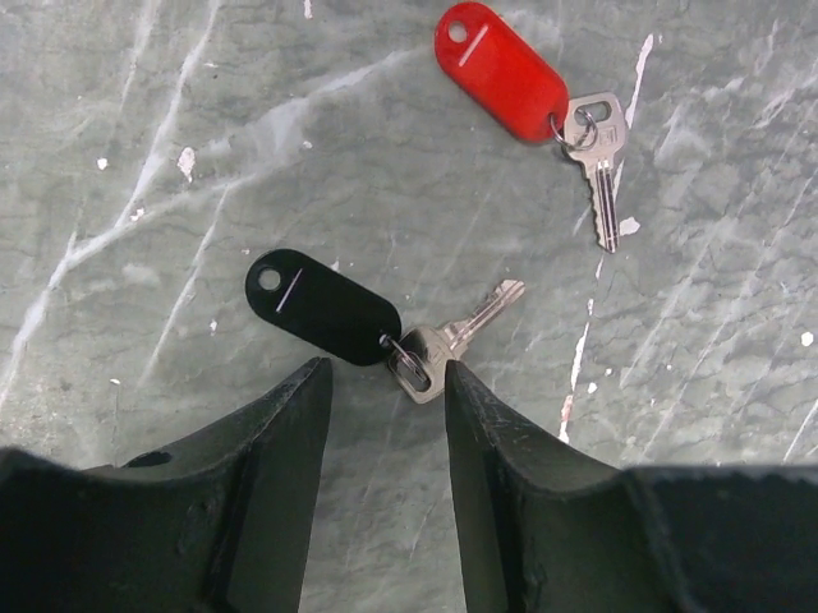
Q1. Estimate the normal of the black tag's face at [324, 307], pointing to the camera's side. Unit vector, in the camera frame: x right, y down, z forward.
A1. (0.31, 0.17, -0.93)

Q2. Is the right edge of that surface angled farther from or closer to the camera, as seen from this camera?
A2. Farther

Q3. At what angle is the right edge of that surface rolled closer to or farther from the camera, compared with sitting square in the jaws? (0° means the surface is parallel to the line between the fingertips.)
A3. Farther by 19°

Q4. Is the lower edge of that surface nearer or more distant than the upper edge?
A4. More distant

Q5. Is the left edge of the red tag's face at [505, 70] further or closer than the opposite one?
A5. Closer

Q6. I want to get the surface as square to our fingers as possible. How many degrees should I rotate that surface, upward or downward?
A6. Turn it down by 37°

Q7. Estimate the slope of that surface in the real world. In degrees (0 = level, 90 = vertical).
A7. 6°

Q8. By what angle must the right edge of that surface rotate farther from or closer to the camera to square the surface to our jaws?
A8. Turn it closer to the camera by 13°

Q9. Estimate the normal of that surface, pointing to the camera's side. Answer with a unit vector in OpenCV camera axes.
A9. (0.20, 0.21, -0.96)

